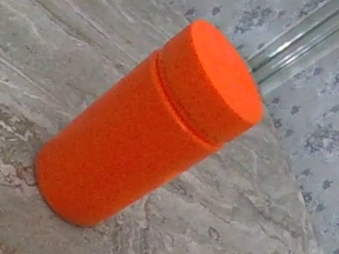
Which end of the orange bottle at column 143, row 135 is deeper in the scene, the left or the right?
The left end
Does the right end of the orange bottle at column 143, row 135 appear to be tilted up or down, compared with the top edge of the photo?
Up
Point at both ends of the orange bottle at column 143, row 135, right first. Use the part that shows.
column 242, row 59 and column 50, row 206
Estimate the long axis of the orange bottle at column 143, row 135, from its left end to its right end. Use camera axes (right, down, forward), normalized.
(0.73, -0.53, -0.44)
